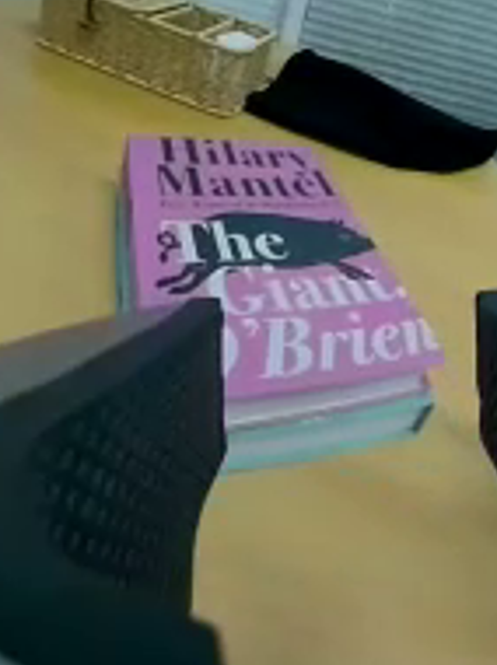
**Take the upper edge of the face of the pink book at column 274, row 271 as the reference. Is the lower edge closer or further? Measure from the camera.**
closer

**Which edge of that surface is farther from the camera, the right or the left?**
right

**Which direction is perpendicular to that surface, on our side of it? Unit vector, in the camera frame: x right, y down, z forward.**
(0.18, -0.64, -0.74)

